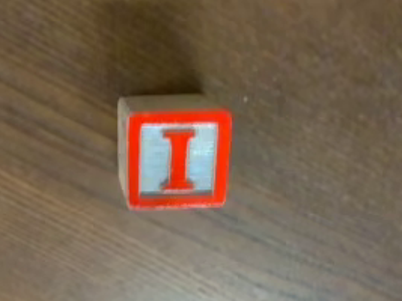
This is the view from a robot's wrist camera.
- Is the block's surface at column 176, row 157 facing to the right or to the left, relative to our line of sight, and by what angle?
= 11 degrees right
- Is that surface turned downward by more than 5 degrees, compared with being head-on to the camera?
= yes
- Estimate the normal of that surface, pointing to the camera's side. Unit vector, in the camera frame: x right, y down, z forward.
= x=0.22, y=0.29, z=-0.93
